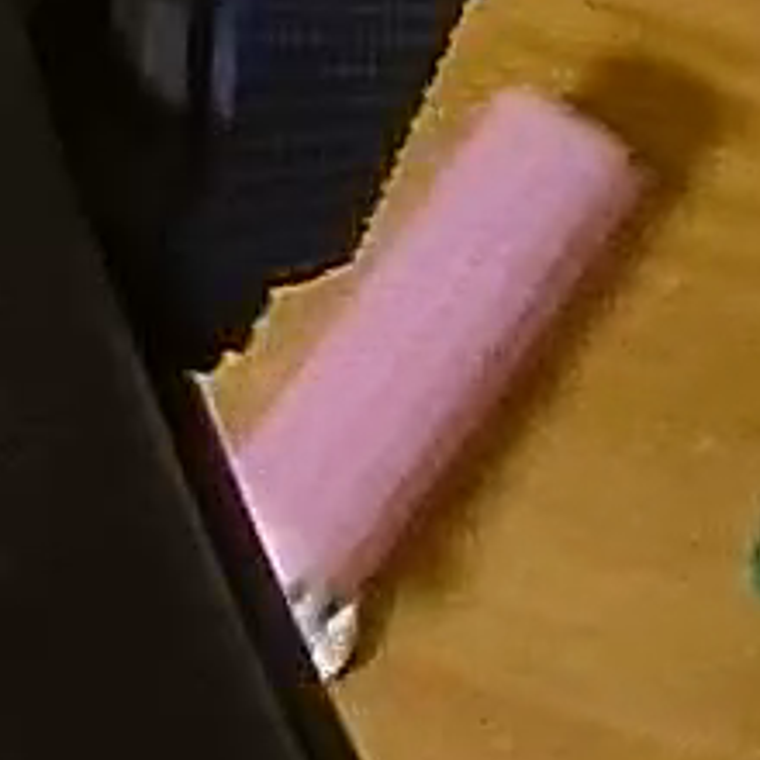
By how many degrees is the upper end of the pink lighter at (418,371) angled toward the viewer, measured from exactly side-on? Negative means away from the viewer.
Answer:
-2
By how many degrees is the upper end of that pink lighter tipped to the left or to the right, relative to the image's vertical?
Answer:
33 degrees to the right
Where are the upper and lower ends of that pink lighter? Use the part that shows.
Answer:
(586,111) and (251,625)
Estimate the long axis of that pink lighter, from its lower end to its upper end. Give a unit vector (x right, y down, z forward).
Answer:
x=0.54, y=-0.84, z=0.02
